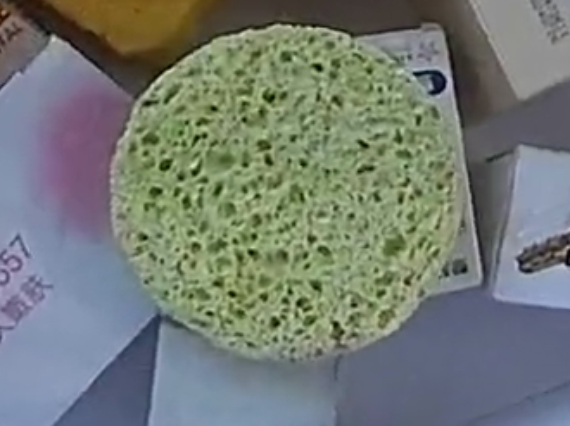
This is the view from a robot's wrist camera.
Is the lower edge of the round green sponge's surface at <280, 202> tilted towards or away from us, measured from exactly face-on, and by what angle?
1 deg away
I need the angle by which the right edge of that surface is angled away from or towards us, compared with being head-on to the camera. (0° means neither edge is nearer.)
2 deg towards
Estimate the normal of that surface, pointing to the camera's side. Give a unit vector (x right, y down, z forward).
x=-0.03, y=0.03, z=-1.00
